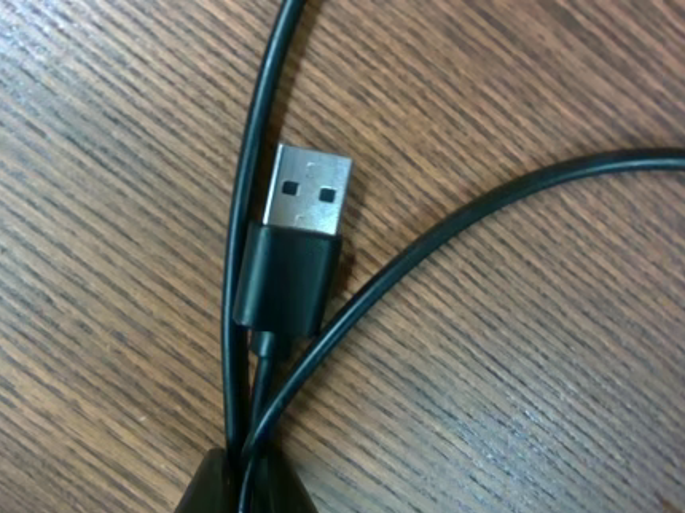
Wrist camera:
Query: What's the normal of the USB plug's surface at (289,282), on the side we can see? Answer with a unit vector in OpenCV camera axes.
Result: x=0.17, y=0.13, z=-0.98
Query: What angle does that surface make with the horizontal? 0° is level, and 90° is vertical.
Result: 3°
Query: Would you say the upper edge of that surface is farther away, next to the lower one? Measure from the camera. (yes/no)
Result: no
